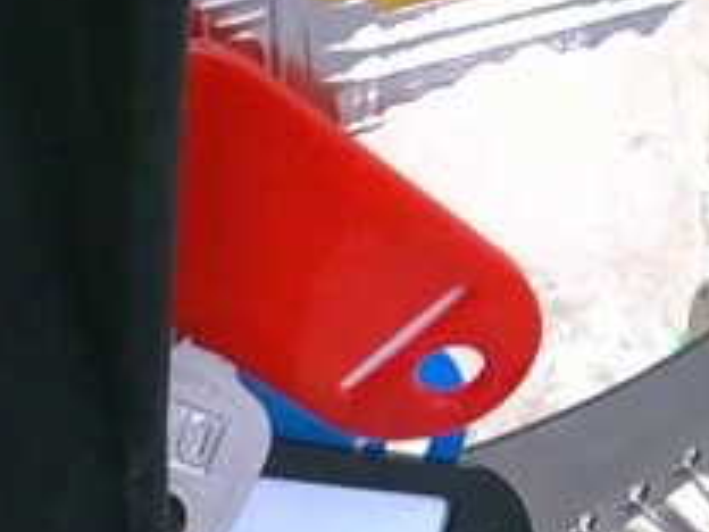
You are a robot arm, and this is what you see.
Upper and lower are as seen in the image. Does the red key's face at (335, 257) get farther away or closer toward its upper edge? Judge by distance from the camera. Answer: closer
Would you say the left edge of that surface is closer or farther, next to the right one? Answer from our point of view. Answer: closer
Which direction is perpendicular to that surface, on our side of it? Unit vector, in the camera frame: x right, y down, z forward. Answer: [0.24, 0.50, -0.83]
